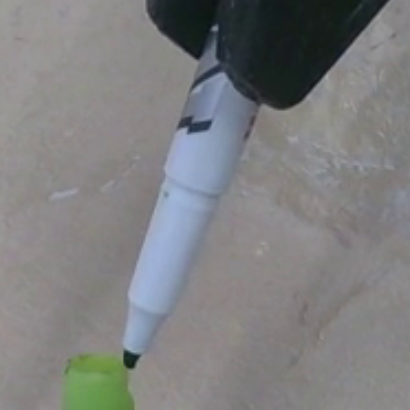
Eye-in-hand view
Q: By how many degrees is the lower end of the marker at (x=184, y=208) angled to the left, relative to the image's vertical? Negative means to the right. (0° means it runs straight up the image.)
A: 19
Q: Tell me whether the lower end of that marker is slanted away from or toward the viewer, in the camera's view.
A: away
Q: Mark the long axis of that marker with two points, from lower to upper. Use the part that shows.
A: (x=129, y=367) and (x=242, y=41)
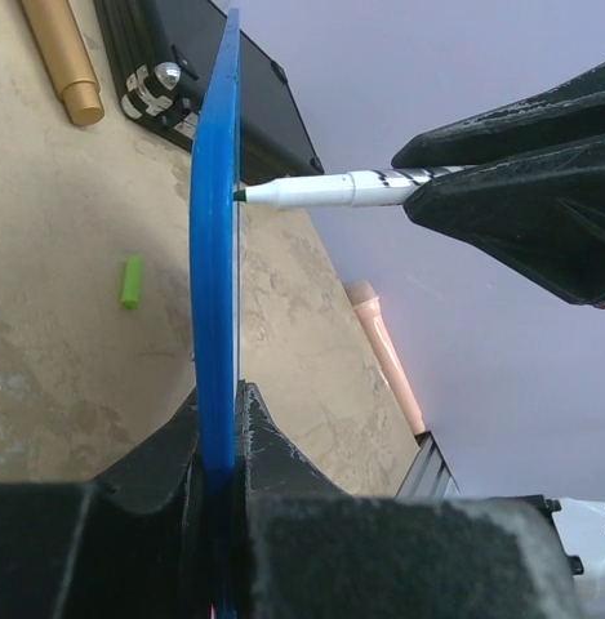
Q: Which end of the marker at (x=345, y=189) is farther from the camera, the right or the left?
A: right
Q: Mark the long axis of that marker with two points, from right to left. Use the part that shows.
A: (x=465, y=177) and (x=235, y=201)
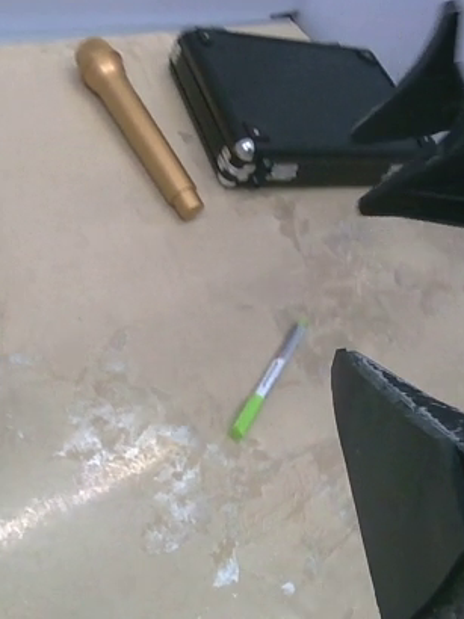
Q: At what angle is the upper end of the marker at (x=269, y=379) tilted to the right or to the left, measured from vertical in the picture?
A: 31° right
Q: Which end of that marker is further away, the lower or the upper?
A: upper
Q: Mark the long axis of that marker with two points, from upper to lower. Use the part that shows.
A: (x=305, y=320) and (x=233, y=438)
